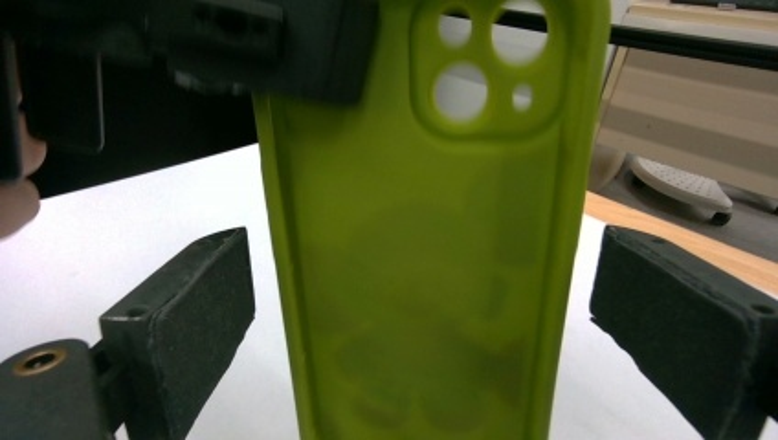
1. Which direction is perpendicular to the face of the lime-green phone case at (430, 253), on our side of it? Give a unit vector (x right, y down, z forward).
x=-0.12, y=0.33, z=-0.94
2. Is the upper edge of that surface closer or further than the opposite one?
Closer
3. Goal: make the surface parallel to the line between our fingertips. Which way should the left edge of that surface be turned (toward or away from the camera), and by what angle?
Turn it toward the camera by 7°
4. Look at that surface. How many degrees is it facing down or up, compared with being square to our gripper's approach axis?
Down by 2°
